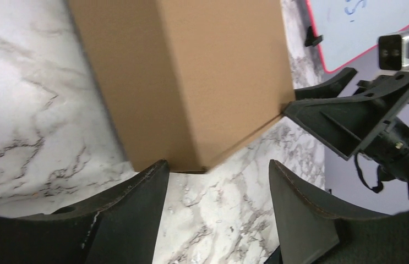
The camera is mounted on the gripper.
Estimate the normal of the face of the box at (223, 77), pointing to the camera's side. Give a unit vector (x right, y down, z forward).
x=0.76, y=-0.03, z=-0.65
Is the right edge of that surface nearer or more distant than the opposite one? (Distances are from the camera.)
more distant
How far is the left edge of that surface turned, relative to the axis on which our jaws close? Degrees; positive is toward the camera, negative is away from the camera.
55
